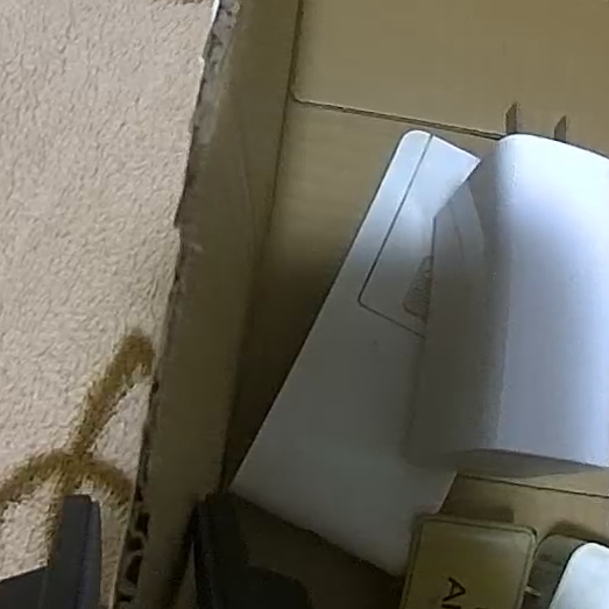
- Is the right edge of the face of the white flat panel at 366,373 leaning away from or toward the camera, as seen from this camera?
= Away from the camera.
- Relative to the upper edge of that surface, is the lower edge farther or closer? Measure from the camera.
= Closer.
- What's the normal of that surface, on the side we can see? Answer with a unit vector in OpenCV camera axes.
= x=0.08, y=-0.27, z=-0.96
